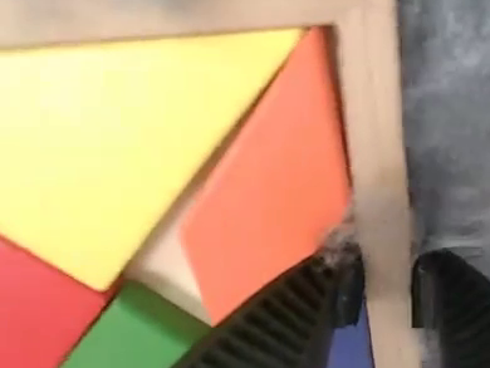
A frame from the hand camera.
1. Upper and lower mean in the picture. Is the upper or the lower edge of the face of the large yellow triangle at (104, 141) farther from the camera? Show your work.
Normal (right, down, forward): x=-0.25, y=0.46, z=-0.85
Result: Lower.
